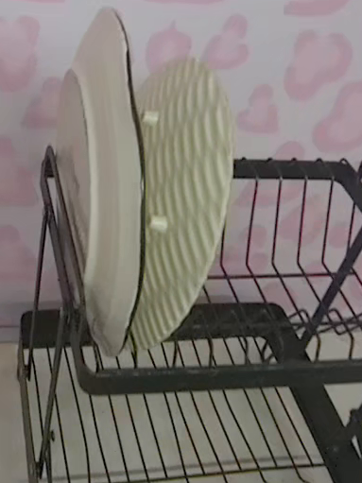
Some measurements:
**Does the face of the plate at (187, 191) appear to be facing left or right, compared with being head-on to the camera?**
Left.

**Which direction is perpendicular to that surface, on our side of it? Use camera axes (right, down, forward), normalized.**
(-0.70, 0.02, -0.72)

